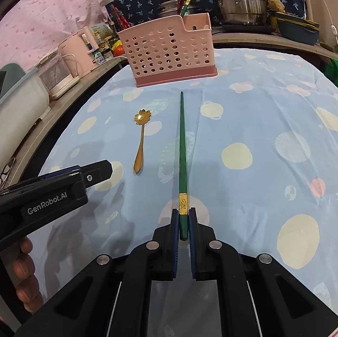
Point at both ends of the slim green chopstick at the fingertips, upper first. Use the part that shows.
(181, 91) and (184, 240)
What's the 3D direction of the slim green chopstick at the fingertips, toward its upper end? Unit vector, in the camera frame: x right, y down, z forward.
[0.04, -0.78, 0.63]
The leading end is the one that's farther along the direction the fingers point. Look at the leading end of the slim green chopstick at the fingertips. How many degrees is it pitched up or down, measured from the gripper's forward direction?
Up by 38 degrees
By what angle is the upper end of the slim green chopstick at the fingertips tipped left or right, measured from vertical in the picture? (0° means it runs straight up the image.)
Left by 1 degree
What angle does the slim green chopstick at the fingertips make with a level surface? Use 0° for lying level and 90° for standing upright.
4 degrees
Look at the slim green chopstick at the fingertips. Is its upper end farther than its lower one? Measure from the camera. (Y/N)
Y
